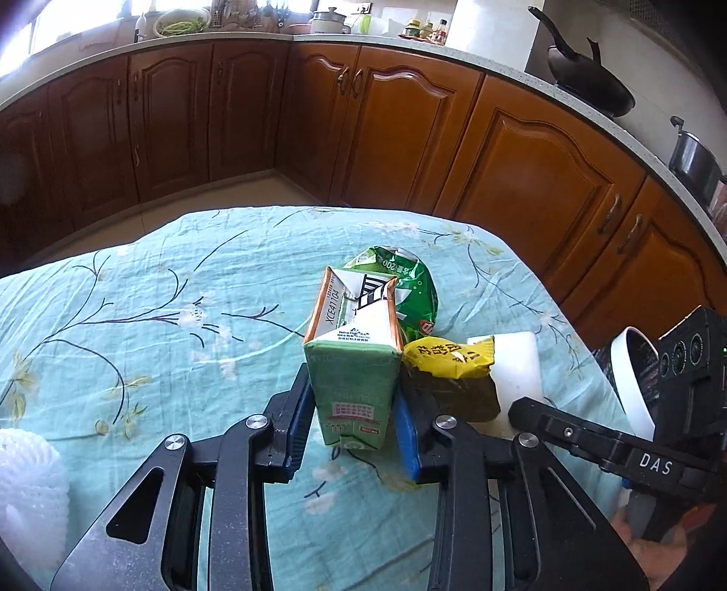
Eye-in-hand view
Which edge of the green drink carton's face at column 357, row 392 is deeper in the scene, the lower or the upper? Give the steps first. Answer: Normal (right, down, forward): [-0.06, 0.57, -0.82]
Result: lower
